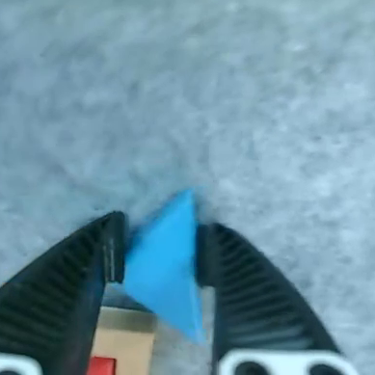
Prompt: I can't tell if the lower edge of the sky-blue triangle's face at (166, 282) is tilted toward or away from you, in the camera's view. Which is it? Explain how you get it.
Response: Normal (right, down, forward): (0.04, 0.40, -0.91)
Result: away

